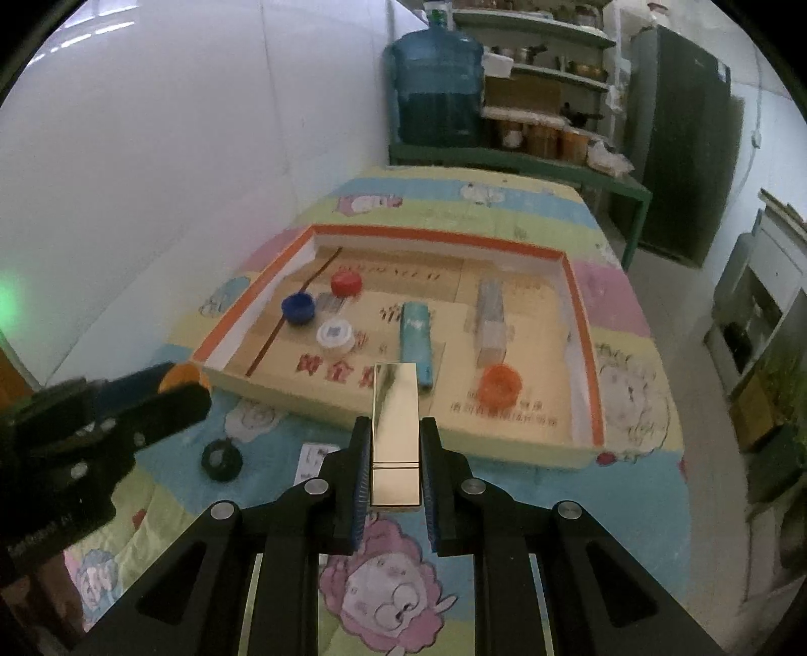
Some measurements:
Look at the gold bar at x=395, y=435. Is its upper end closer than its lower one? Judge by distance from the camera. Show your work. Ends: upper x=399, y=362; lower x=392, y=508
Axis, lower to upper (right, down, forward): (0.03, -0.84, 0.55)
Result: No
